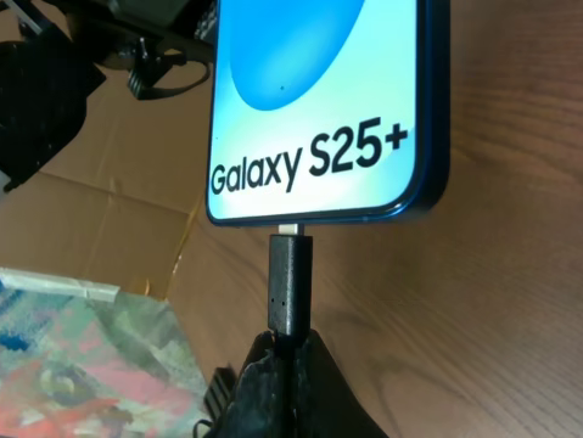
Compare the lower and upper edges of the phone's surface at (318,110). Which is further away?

the upper edge

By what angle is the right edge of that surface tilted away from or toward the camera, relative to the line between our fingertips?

toward the camera by 47 degrees

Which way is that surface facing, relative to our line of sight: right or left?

left

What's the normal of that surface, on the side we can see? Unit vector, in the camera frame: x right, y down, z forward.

x=-0.71, y=-0.10, z=-0.70

